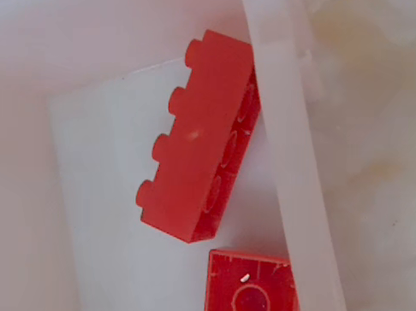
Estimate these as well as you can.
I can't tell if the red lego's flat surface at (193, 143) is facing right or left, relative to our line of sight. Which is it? left
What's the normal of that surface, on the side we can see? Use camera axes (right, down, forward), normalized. x=-0.26, y=-0.08, z=-0.96
